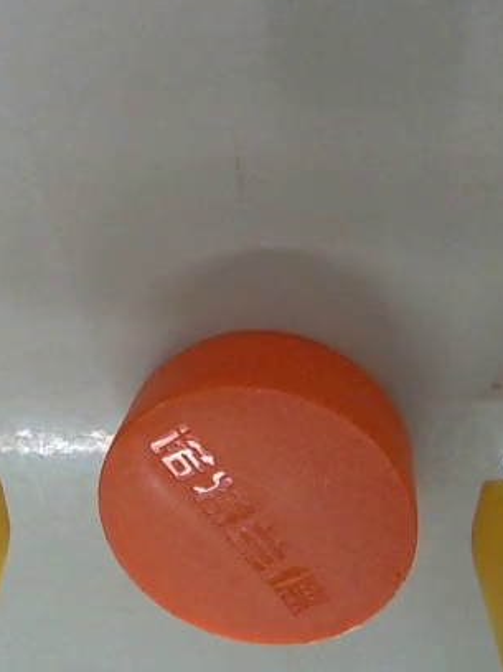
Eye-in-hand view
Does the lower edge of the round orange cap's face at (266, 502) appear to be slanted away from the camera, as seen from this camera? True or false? True
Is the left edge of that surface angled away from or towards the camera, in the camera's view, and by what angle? Away by 8 degrees
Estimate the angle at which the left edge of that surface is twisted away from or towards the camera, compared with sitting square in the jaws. Away by 8 degrees
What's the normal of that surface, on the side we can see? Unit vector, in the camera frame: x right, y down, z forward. x=-0.13, y=0.41, z=-0.90
